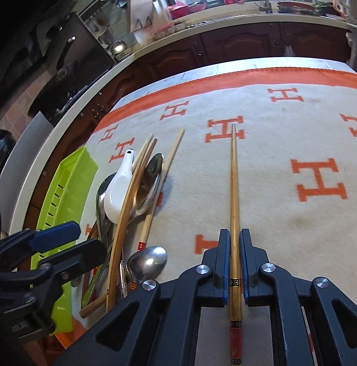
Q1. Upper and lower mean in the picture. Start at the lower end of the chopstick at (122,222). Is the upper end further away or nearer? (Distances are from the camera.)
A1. further away

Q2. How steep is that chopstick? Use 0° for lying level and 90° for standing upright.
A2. 4 degrees

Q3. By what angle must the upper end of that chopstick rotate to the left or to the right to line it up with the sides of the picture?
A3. turn it 14 degrees left

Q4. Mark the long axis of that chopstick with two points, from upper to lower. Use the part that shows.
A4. (153,137) and (110,311)

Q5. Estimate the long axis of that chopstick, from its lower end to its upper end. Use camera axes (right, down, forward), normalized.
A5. (0.24, -0.88, 0.41)

